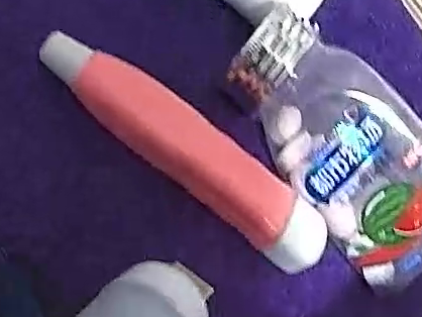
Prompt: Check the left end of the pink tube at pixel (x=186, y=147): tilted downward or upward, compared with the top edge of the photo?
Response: Up.

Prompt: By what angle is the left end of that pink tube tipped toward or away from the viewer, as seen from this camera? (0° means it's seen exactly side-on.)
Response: 8 degrees toward.

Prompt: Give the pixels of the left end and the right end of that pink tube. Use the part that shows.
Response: (x=45, y=41) and (x=318, y=260)

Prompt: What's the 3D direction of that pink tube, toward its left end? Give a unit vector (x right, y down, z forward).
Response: (-0.78, -0.60, -0.17)

